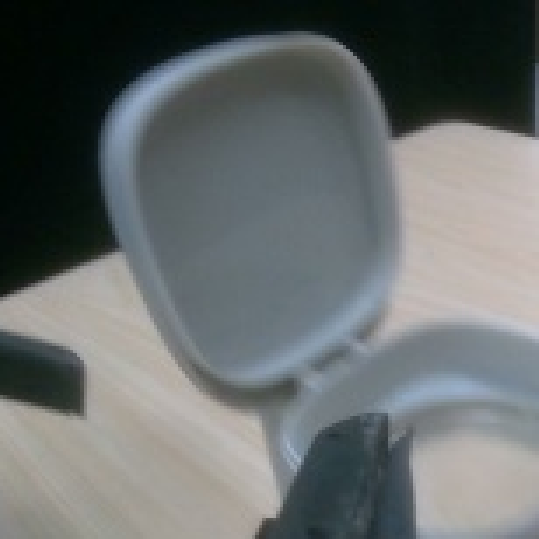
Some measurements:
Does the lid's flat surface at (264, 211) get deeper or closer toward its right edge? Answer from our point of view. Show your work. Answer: Normal (right, down, forward): (0.65, 0.21, -0.73)
Result: deeper
